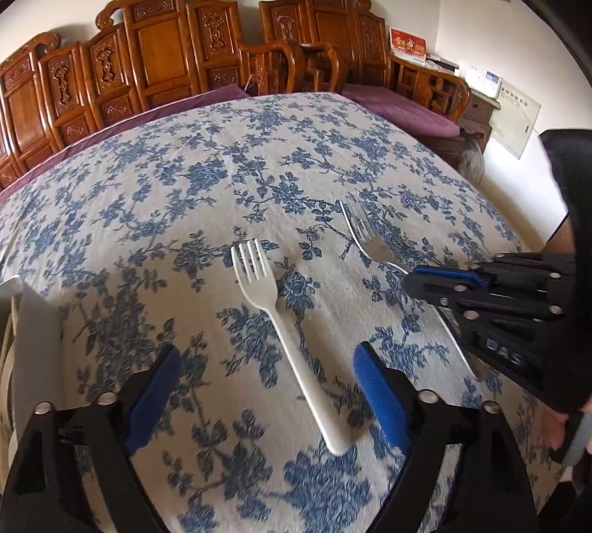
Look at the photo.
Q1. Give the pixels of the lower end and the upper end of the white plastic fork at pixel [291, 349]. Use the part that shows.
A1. [345, 453] and [238, 243]

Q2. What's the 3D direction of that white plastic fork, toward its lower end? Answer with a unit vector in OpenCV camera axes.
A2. [0.46, 0.74, -0.50]

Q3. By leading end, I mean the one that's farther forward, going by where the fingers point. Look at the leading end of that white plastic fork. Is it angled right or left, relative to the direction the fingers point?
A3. left

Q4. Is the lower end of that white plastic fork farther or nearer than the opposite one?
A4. nearer

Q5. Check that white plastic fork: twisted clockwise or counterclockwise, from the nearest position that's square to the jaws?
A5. counterclockwise

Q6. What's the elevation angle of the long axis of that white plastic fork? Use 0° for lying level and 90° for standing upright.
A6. 0°

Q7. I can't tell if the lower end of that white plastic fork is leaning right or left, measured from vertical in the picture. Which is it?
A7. right

